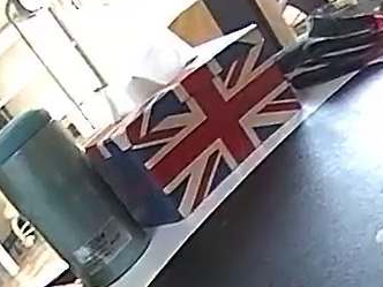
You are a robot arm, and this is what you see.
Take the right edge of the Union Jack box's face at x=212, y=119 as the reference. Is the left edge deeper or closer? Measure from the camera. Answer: Closer.
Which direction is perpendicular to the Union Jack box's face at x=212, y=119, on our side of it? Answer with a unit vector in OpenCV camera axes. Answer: [0.53, -0.13, -0.84]
